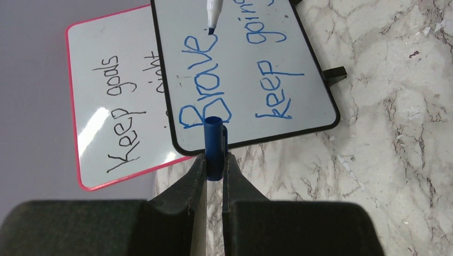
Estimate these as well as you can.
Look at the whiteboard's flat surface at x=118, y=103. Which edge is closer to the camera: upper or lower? the lower edge
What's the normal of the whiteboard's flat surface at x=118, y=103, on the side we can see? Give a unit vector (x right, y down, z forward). (-0.03, -0.40, -0.91)
